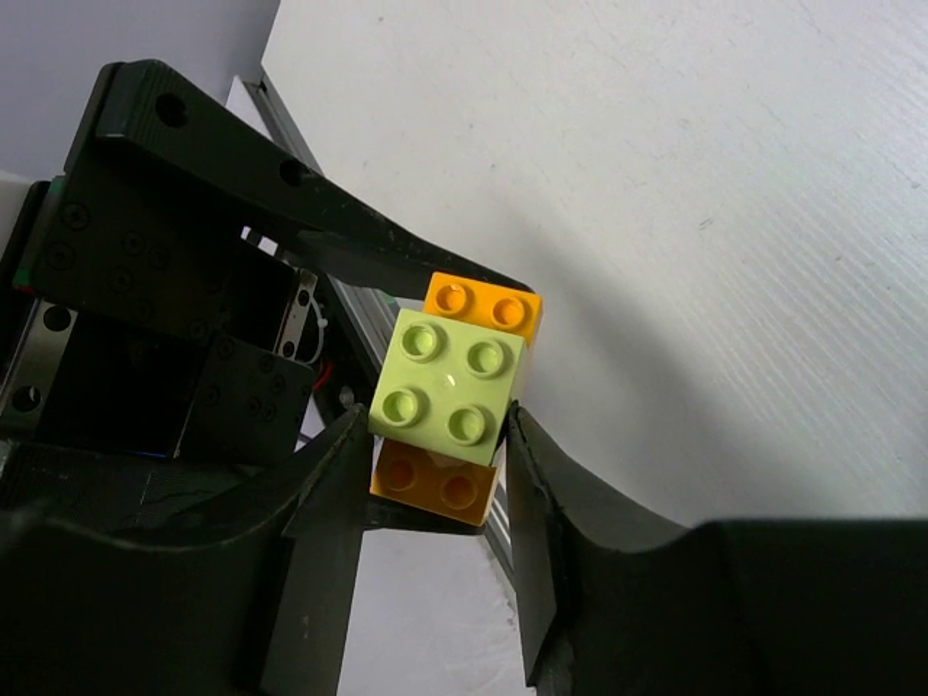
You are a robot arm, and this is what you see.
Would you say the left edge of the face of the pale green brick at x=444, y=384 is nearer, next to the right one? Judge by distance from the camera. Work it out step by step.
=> Normal (right, down, forward): x=-0.12, y=-0.16, z=-0.98
Result: no
